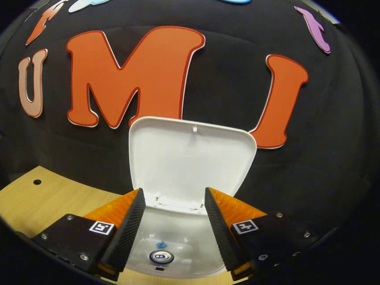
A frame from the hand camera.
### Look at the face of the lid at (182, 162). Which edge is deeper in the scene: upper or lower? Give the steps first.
Normal (right, down, forward): x=-0.09, y=0.42, z=-0.90
Result: lower

